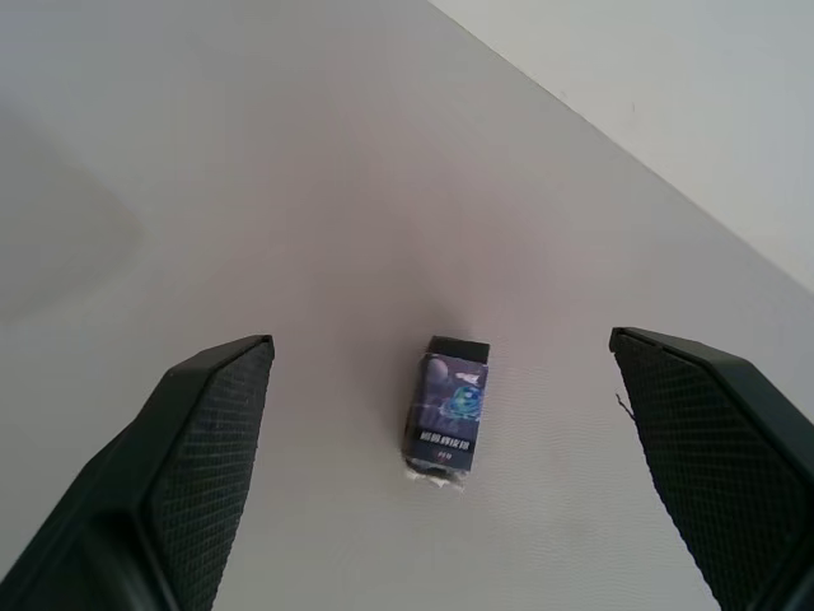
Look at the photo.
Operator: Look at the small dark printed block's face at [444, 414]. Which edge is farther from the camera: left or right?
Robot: Right
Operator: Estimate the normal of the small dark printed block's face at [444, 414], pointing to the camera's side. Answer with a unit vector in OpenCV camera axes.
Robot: [0.08, -0.29, -0.95]
